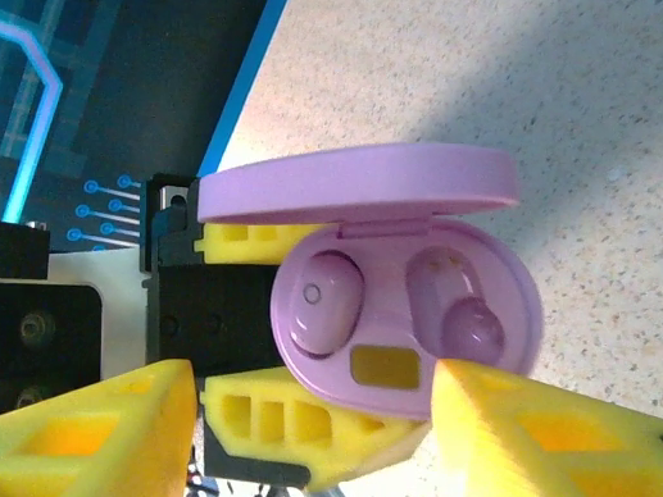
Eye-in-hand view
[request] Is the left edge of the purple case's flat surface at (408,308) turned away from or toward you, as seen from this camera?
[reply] Away
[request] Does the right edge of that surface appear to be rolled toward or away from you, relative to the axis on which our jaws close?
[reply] Toward
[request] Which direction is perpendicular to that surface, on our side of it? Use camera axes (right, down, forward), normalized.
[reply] [-0.48, -0.02, -0.88]
